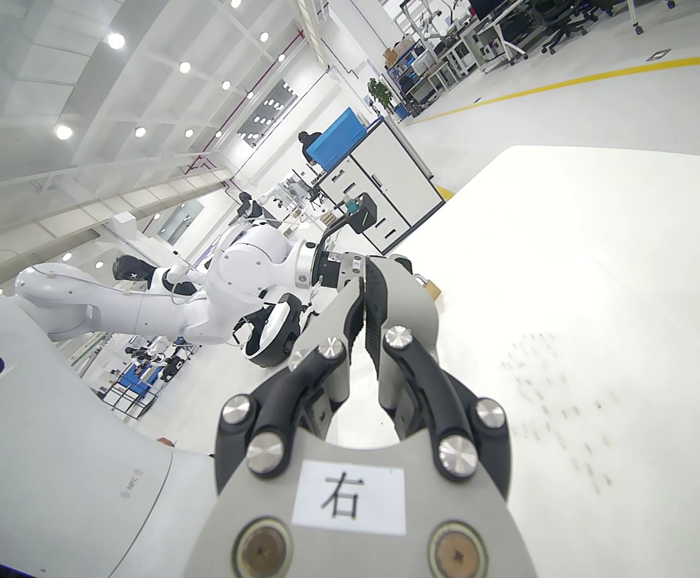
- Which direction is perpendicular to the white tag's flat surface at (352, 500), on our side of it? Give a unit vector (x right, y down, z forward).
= (0.00, -0.77, -0.64)
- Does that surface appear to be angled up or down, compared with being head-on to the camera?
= Up.
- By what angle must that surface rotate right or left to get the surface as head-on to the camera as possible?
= 0°.
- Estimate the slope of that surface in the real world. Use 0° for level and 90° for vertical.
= 45°.
